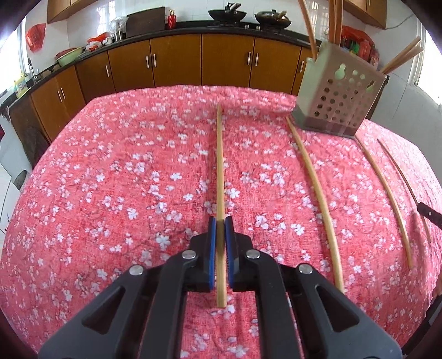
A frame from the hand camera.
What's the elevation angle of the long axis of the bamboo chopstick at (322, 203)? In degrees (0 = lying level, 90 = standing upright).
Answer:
0°
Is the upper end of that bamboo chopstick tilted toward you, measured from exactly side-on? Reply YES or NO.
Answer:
NO
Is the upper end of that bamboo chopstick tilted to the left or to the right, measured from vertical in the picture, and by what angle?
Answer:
to the left by 17°
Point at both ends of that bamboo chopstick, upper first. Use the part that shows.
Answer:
(287, 116) and (339, 293)
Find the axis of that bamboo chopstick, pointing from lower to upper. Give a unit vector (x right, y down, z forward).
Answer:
[0.03, -0.78, 0.63]
